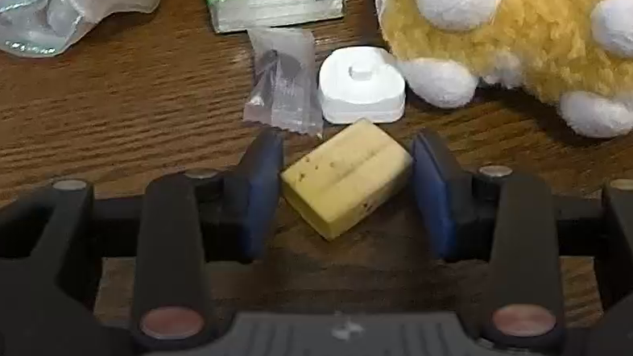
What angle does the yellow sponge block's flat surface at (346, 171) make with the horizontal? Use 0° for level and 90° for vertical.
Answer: 11 deg
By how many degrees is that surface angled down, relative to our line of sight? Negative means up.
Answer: -25
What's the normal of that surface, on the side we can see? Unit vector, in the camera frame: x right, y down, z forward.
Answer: x=-0.05, y=-0.40, z=-0.91
